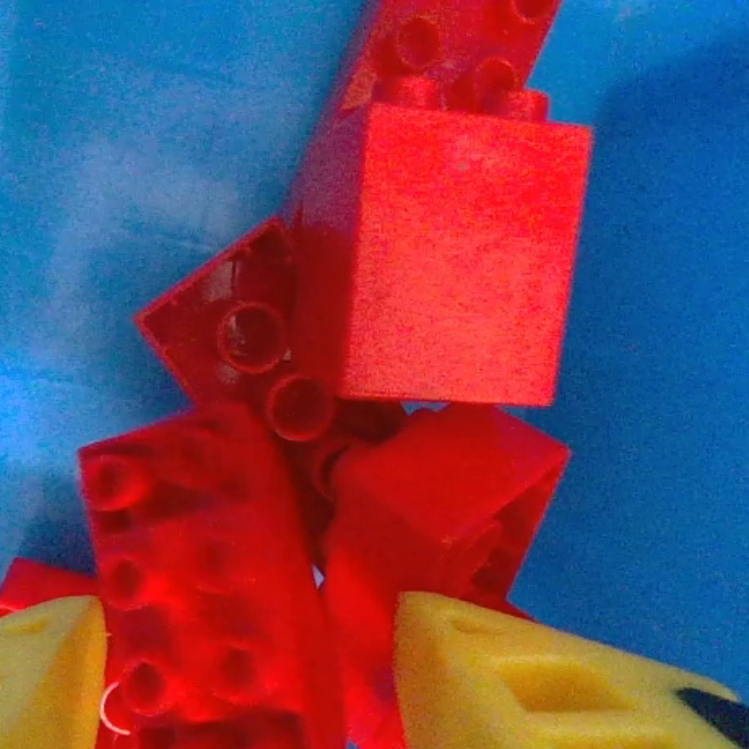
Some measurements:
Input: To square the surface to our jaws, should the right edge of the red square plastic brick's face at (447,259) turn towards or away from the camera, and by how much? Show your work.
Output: Normal (right, down, forward): (0.33, 0.09, -0.94)
Line between the fingertips: (0.98, 0.00, 0.20)
Result: turn it 8 degrees towards the camera
